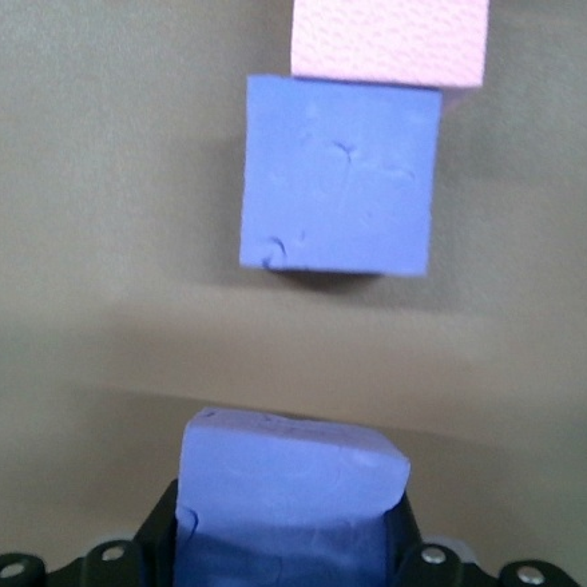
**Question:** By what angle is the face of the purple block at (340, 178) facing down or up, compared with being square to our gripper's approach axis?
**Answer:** down by 4 deg

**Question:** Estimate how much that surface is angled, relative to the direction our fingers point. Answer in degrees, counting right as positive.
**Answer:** 3

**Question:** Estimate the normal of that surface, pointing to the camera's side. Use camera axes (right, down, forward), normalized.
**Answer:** [0.00, 0.09, -1.00]

